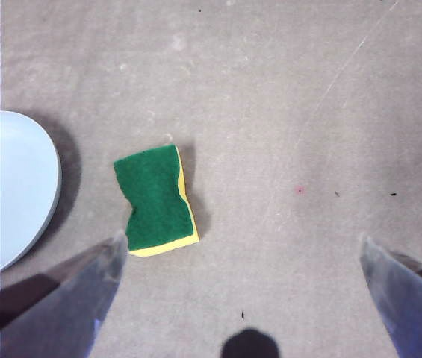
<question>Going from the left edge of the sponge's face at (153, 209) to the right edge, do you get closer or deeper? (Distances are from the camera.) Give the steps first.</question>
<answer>Normal (right, down, forward): (-0.07, -0.35, -0.93)
Result: Closer</answer>
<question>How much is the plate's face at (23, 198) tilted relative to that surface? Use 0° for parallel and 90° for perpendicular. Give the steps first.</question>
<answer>Normal (right, down, forward): (-0.28, -0.29, -0.91)
Other normal: (-0.07, -0.35, -0.93)
Result: 13°</answer>
